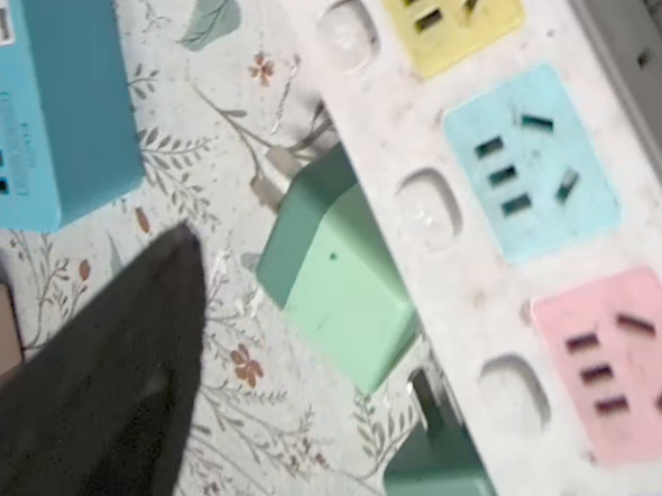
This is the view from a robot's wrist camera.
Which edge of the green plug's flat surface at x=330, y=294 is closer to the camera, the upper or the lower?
the upper edge

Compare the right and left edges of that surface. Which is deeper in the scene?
the left edge

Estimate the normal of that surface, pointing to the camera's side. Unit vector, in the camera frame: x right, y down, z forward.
(-0.65, 0.47, -0.60)

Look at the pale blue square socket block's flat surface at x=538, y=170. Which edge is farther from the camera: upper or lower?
the lower edge

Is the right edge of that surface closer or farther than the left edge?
closer

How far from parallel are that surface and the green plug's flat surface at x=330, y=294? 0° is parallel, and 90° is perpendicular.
2°

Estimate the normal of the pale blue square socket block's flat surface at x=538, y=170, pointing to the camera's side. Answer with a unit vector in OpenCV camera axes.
(-0.65, 0.44, -0.62)

